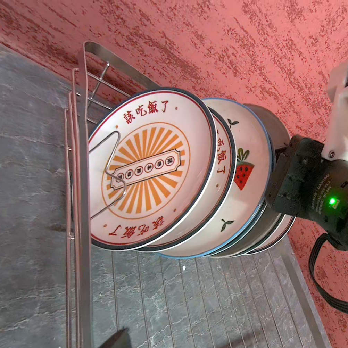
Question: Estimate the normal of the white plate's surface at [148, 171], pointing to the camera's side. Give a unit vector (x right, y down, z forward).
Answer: (-0.51, -0.43, -0.74)

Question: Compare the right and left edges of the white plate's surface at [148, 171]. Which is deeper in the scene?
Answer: the left edge

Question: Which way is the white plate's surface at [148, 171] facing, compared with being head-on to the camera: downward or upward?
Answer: upward

